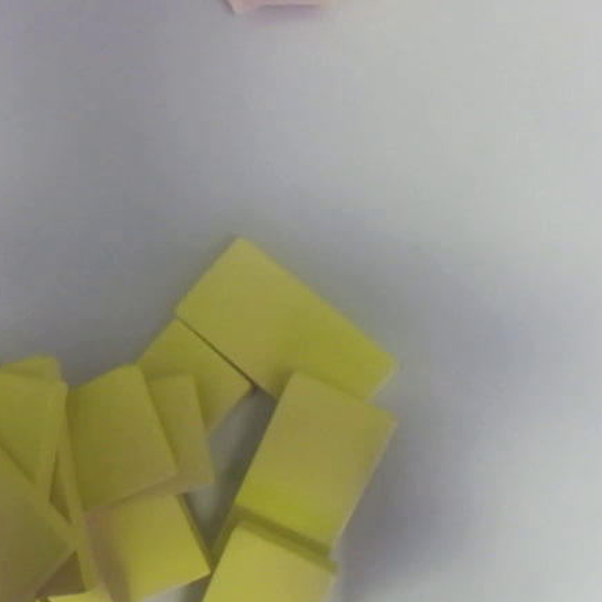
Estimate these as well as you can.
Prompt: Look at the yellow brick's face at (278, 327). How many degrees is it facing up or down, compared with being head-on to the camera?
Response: 11 degrees up.

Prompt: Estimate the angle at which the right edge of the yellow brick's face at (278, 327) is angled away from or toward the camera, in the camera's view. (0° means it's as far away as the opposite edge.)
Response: 4 degrees toward.

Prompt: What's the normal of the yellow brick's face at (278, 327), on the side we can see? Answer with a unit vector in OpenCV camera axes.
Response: (-0.03, -0.24, -0.97)

